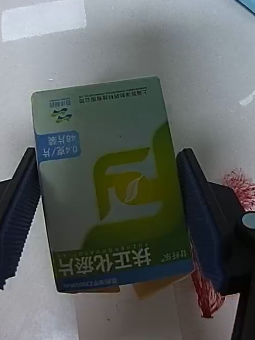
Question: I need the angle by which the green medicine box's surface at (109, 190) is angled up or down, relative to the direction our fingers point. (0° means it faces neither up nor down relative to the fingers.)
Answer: Up by 34°.

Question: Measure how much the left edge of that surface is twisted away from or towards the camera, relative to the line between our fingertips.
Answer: 0°.

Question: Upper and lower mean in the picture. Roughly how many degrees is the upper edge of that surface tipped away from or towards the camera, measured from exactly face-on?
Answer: 0°.

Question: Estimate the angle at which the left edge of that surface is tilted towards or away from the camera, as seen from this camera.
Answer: 0°.

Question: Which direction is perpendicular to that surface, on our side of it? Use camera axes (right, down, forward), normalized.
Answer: x=0.05, y=-0.06, z=-1.00

